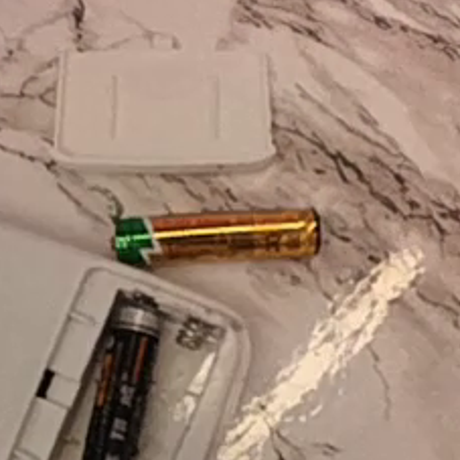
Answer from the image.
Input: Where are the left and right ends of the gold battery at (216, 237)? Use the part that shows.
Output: (112, 243) and (321, 233)
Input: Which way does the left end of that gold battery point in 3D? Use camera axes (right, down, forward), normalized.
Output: [-0.99, 0.06, -0.14]
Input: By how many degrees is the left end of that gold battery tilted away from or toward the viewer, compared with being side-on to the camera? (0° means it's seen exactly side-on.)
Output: 7° toward
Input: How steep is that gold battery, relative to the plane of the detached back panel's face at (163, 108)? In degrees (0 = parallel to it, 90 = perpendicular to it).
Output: 4°
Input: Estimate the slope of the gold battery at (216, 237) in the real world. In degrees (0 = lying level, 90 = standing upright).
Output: 3°
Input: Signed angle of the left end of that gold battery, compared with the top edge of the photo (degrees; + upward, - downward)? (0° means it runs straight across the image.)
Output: -3
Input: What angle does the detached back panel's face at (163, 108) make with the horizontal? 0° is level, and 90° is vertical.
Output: 1°
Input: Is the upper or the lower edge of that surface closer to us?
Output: lower
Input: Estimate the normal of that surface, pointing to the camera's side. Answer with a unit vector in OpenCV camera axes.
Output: [0.05, -0.39, -0.92]
